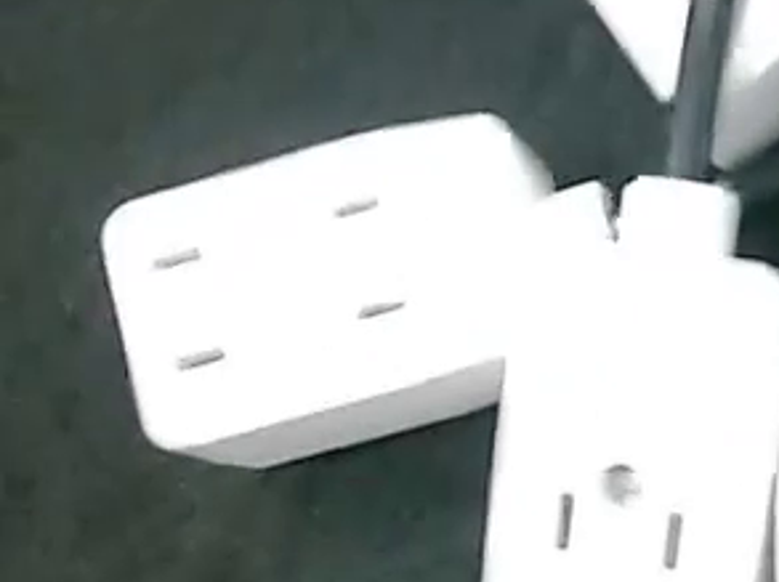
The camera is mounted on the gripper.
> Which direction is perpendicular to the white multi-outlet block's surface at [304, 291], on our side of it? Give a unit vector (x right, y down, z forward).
(-0.44, -0.23, -0.87)
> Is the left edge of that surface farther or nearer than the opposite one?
Farther.
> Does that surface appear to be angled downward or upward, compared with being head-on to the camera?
Up.
